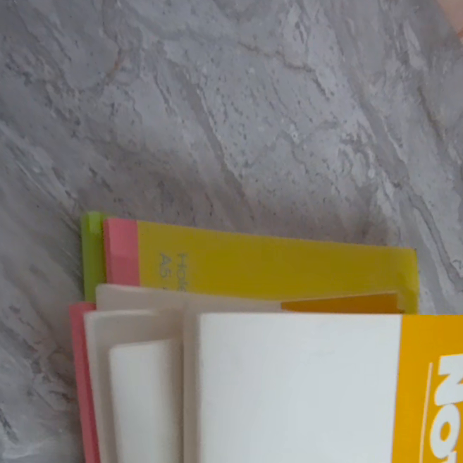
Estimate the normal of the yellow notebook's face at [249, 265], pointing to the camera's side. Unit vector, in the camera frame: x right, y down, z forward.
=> [0.60, -0.19, -0.78]
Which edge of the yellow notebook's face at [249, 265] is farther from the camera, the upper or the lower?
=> upper
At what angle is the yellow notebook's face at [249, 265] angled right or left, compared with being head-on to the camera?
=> 39 degrees right
